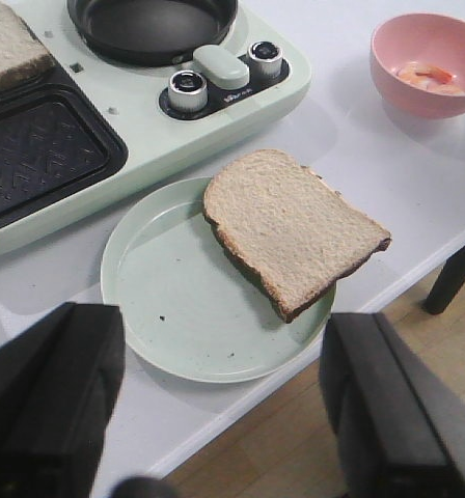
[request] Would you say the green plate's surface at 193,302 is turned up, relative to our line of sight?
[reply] Yes
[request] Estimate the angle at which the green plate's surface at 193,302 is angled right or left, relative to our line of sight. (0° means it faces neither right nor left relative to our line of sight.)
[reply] 1° right
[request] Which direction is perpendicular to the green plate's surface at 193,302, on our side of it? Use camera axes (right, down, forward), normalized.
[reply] (0.09, -0.54, -0.84)
